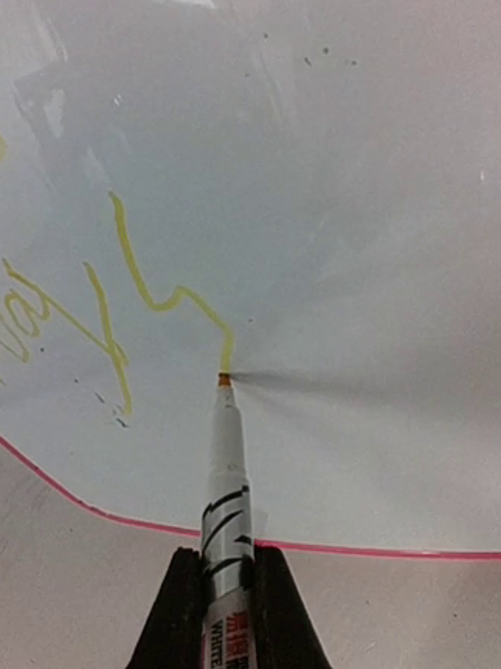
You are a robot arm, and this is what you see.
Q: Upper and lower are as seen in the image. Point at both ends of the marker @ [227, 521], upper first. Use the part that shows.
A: [229, 374] and [226, 668]
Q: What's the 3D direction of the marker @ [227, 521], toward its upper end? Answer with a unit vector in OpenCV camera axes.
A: (-0.03, -0.49, 0.87)
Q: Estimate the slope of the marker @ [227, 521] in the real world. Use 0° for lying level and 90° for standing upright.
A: 23 deg
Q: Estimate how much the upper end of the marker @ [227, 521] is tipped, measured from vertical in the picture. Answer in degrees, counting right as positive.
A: 0
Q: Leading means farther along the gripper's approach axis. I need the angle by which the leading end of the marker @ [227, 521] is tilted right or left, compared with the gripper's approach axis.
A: 0 deg
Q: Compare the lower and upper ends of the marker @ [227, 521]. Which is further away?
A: Upper
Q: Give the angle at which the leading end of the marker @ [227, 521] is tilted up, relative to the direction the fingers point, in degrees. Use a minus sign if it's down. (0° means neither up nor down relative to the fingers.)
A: -1
